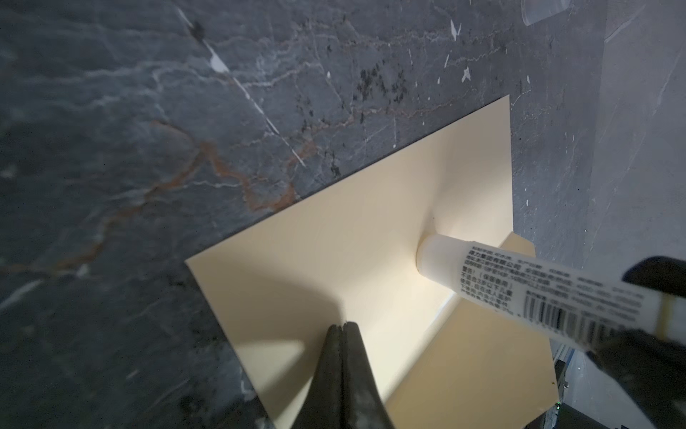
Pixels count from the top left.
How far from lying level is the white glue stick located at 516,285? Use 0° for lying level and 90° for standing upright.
88 degrees
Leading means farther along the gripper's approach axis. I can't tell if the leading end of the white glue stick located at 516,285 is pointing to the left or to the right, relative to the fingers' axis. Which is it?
to the left
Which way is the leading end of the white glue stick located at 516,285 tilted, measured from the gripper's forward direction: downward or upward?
downward
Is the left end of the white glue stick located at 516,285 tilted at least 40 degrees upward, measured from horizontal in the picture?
no
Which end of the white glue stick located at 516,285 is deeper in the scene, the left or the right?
the left end
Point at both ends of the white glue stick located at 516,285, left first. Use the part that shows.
418,251 and 685,344
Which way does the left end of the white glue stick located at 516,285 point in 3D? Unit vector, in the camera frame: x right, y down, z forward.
(-0.59, -0.17, 0.79)
